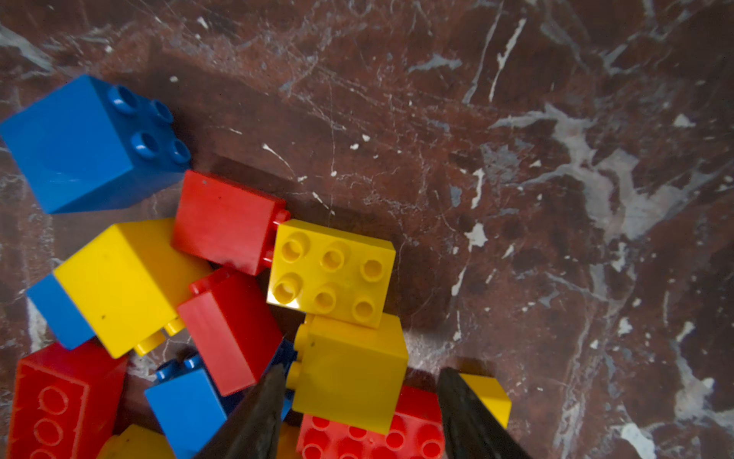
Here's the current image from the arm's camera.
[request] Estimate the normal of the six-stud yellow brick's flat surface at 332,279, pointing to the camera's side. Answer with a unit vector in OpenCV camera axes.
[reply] (-0.01, 0.11, -0.99)
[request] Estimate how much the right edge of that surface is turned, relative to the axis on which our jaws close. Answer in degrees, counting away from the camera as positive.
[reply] -3
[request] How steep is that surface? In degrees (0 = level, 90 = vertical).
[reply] 2 deg
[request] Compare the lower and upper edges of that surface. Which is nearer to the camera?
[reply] The upper edge
